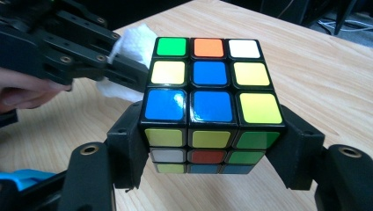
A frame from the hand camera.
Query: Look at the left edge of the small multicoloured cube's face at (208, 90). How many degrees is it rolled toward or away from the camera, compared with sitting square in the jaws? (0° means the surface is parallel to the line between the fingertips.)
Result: away by 1 deg
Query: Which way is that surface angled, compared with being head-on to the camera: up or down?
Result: up
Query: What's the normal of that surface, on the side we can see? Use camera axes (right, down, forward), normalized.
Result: [0.00, -0.57, -0.82]
